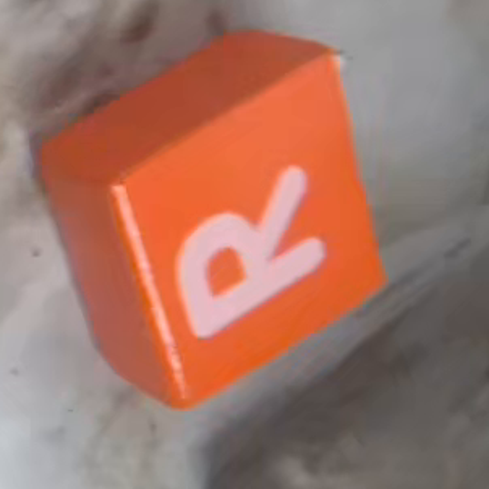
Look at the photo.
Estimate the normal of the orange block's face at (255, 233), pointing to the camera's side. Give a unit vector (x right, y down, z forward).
(0.64, 0.27, -0.72)
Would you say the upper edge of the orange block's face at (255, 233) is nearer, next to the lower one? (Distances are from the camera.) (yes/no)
yes
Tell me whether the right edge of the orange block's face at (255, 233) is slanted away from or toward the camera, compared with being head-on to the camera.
away from the camera
